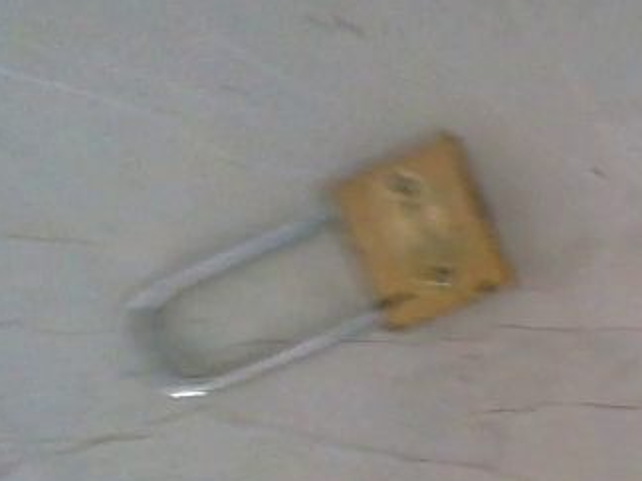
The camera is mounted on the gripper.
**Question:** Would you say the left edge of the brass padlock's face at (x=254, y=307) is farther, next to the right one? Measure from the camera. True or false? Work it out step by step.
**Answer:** Normal (right, down, forward): x=-0.23, y=0.00, z=-0.97
Result: True.

